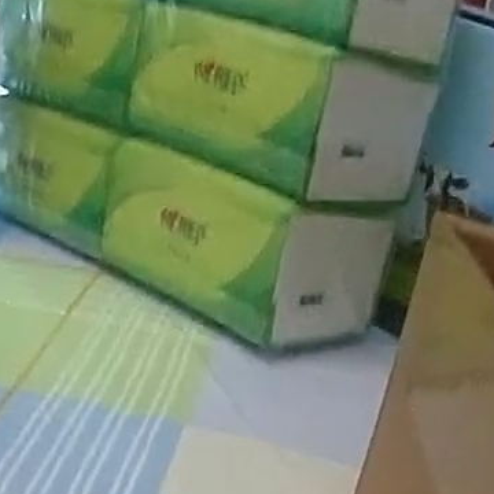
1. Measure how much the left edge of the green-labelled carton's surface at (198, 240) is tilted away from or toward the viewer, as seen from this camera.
Away by 44 degrees.
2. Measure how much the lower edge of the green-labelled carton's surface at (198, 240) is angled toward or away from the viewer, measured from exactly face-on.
Away by 3 degrees.
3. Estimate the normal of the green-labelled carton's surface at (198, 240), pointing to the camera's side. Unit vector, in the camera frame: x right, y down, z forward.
(-0.66, 0.03, -0.75)
